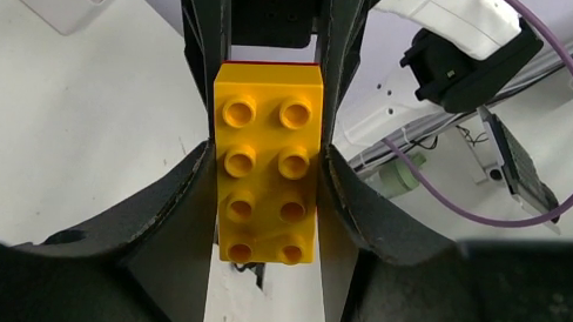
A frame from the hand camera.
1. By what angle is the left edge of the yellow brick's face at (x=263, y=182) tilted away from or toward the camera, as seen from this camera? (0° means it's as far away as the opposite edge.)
away from the camera by 4°
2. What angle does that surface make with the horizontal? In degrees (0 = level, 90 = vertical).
79°
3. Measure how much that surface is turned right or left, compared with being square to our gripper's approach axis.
0°
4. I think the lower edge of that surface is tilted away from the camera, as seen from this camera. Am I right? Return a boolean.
true
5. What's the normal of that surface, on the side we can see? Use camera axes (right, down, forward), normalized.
x=-0.01, y=0.47, z=-0.88
